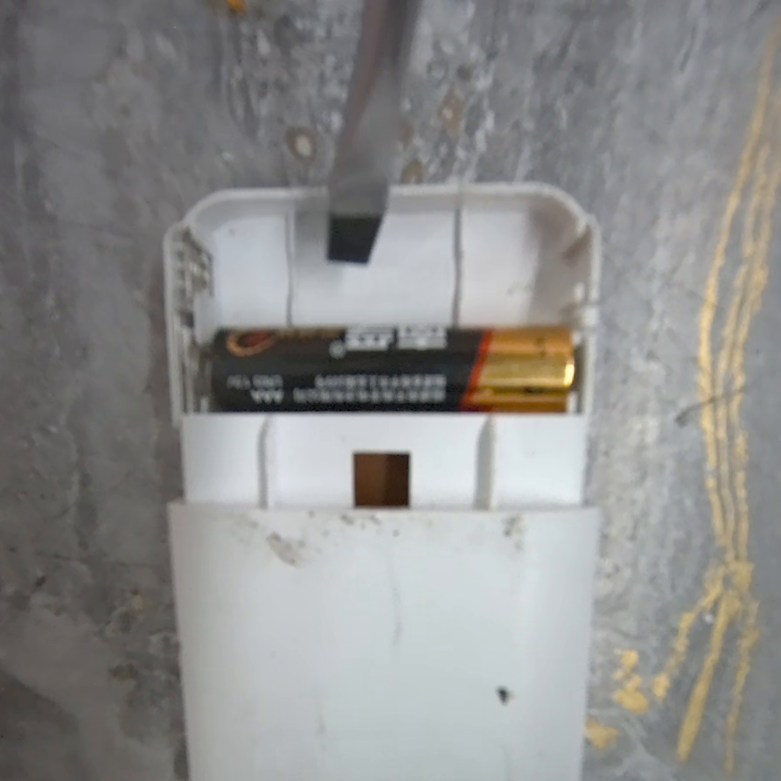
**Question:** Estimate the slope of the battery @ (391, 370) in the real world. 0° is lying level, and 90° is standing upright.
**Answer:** 0°

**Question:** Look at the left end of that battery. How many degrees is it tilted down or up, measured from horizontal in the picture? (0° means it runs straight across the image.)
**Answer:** 1° up

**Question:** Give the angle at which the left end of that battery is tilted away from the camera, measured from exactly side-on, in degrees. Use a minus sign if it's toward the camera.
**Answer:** -2

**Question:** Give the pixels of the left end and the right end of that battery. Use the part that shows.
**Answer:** (207, 367) and (576, 373)

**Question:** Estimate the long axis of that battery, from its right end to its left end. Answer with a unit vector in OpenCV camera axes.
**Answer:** (-1.00, -0.02, -0.03)

